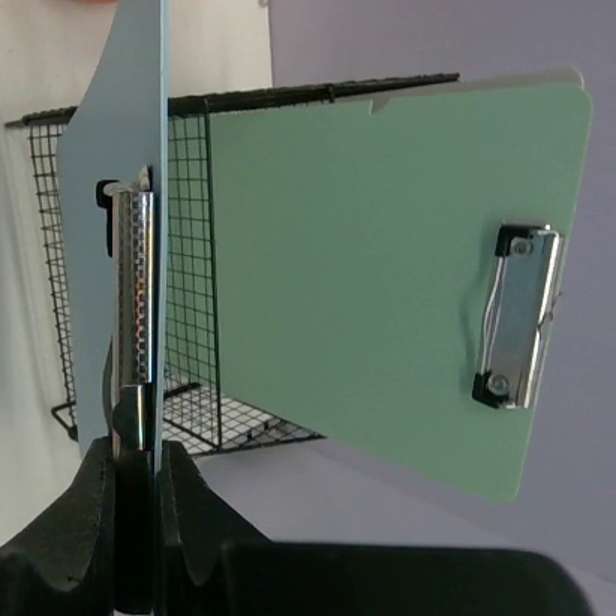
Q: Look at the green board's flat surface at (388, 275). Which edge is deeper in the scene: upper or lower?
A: lower
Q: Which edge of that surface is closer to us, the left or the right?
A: right
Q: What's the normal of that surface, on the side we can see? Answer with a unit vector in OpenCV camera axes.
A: (-0.56, 0.22, -0.80)
